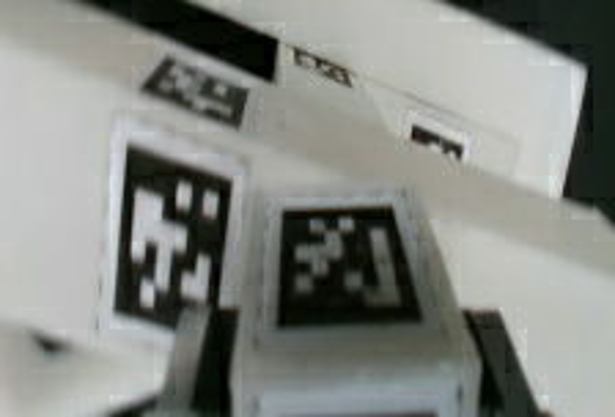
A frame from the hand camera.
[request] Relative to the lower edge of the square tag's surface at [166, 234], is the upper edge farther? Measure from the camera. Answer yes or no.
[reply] No
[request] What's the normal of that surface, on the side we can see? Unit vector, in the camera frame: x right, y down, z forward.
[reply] [0.06, 0.35, -0.93]
